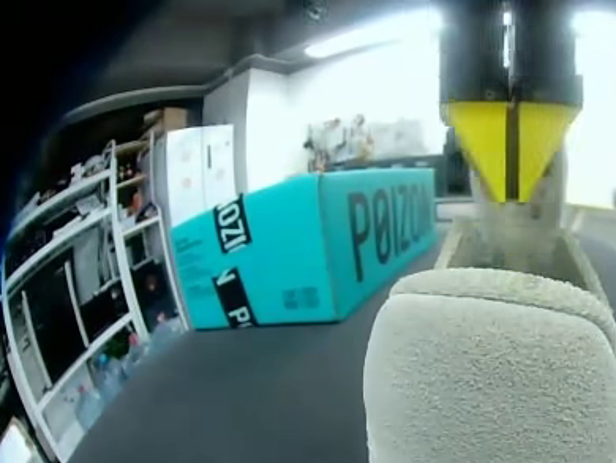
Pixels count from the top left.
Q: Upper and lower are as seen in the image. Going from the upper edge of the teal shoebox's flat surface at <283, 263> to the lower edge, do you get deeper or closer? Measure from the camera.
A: deeper
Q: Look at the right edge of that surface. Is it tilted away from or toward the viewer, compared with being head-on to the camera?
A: toward
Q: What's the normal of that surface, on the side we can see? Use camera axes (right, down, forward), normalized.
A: (-0.55, 0.20, -0.81)
